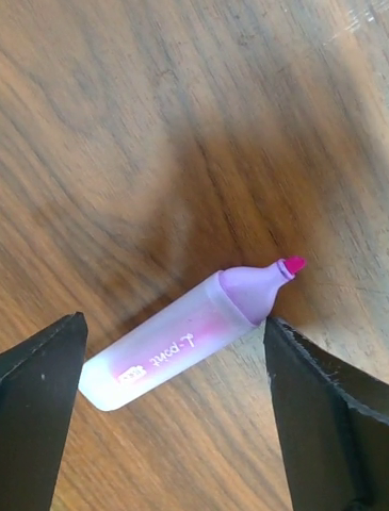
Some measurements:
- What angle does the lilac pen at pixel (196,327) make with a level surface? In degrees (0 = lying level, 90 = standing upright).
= 4°
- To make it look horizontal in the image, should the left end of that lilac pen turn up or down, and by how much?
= Turn it up by 33°
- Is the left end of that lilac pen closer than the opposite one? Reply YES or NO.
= NO
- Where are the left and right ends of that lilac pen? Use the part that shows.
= (84,398) and (302,259)
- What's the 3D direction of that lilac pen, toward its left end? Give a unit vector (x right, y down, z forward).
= (-0.76, 0.55, 0.34)
